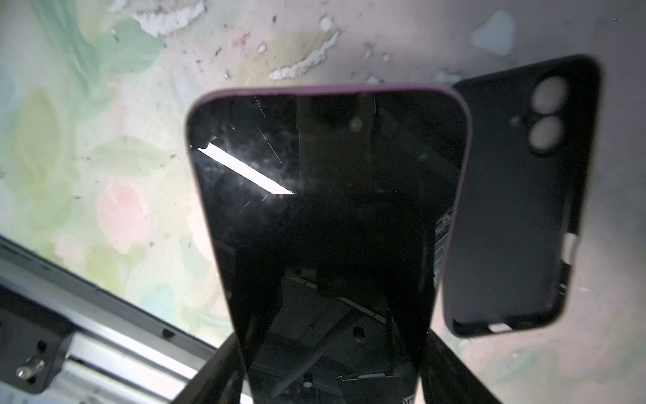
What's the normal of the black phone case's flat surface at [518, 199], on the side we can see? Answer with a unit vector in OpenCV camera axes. x=-0.03, y=0.27, z=-0.96
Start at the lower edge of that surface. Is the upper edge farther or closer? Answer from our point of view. Closer.
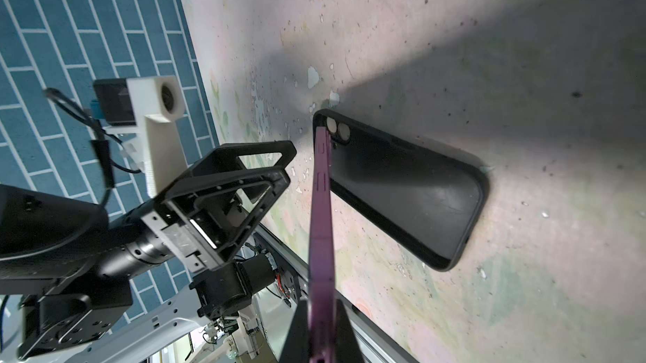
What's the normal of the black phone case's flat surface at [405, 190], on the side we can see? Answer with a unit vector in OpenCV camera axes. x=-0.79, y=0.32, z=-0.53
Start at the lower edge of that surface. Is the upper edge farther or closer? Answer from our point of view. Closer.
